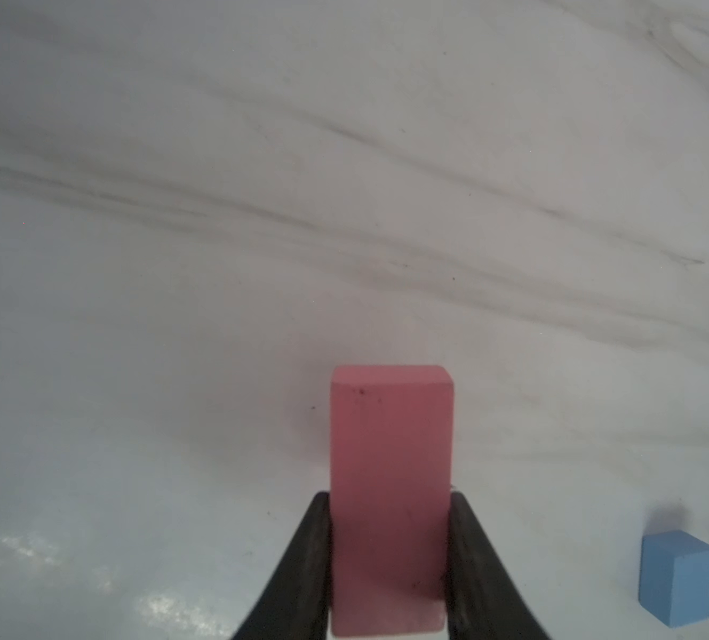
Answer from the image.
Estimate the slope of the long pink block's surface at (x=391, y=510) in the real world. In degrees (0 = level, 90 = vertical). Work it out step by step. Normal (right, down, forward): (0.01, 0.06, -1.00)
Up: (0.23, 0.04, -0.97)
Result: 13°
